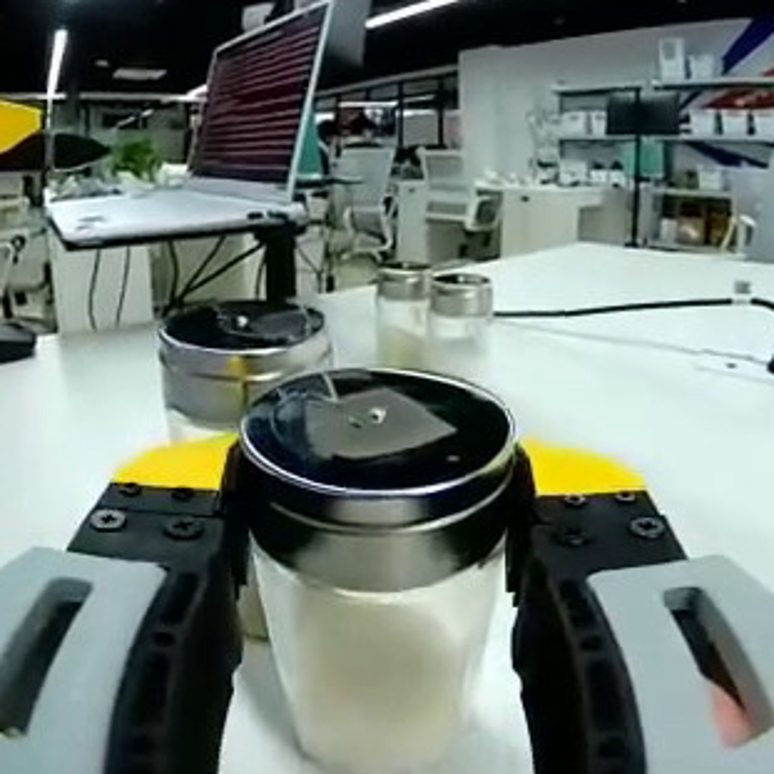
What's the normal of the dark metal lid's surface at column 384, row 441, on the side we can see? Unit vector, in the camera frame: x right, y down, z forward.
[-0.01, -0.86, -0.50]
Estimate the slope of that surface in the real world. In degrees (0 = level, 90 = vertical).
6 degrees.
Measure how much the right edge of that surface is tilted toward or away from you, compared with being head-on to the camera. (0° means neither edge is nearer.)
Toward me by 1 degree.
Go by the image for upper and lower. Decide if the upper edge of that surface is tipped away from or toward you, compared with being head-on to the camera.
Away from me.
